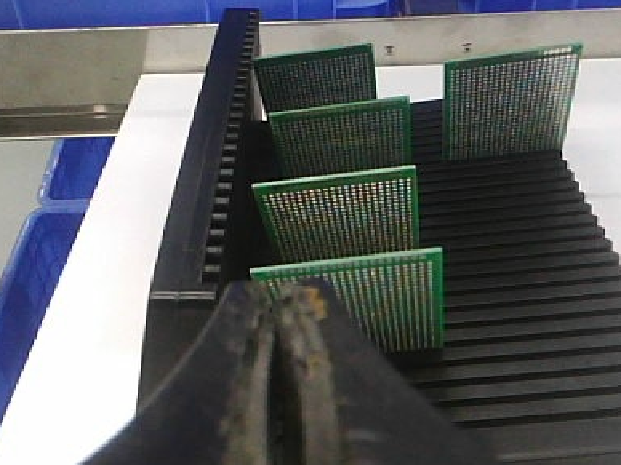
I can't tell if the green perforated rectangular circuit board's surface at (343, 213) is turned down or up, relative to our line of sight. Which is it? Down.
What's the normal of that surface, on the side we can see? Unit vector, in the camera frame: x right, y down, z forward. x=0.11, y=0.77, z=-0.62
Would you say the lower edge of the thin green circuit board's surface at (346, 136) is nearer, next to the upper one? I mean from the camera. No.
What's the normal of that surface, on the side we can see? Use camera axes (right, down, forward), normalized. x=0.09, y=0.77, z=-0.63
